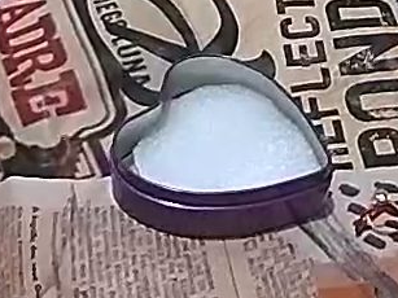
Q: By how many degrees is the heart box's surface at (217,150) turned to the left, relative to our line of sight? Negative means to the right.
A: 1
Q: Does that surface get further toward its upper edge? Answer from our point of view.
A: Yes.
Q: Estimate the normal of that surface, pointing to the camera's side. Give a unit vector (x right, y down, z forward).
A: (-0.03, -0.69, -0.72)
